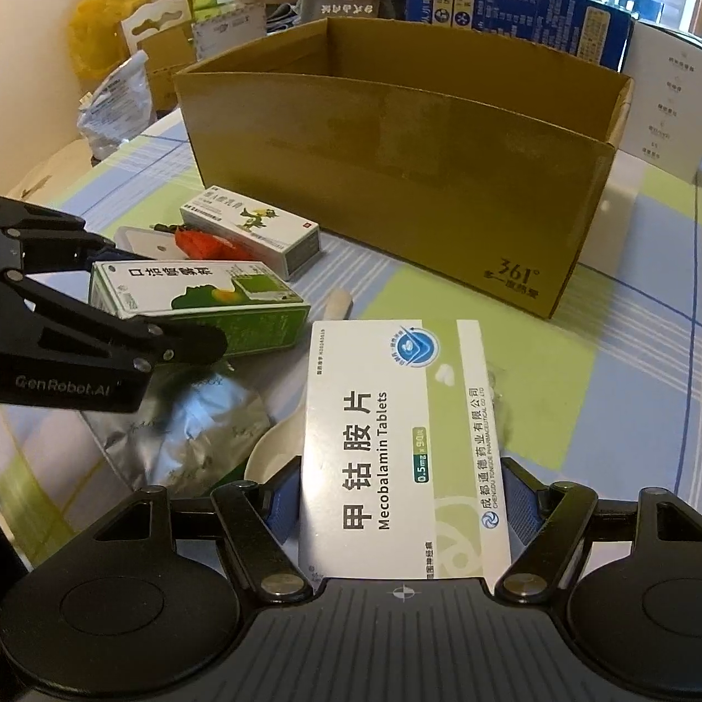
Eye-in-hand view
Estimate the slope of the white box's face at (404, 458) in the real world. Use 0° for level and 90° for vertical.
3 deg
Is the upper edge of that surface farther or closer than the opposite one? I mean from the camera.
Farther
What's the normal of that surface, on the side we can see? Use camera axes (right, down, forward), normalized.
[-0.06, -0.54, -0.84]
